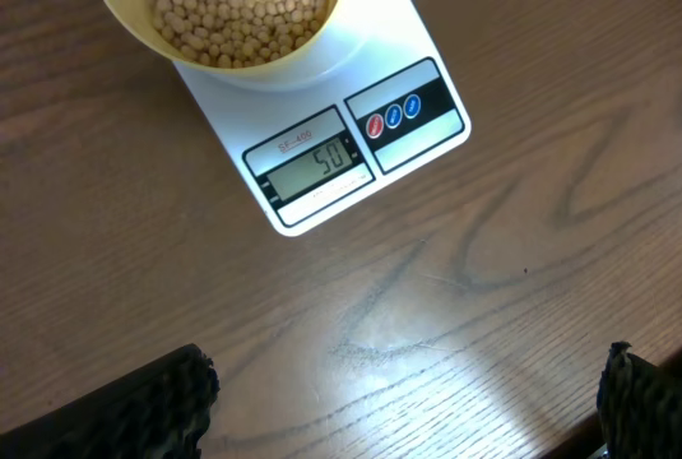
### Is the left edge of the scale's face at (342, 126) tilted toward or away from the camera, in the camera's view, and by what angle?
toward the camera by 5 degrees

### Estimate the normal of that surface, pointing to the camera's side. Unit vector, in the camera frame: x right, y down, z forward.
x=0.08, y=0.12, z=-0.99

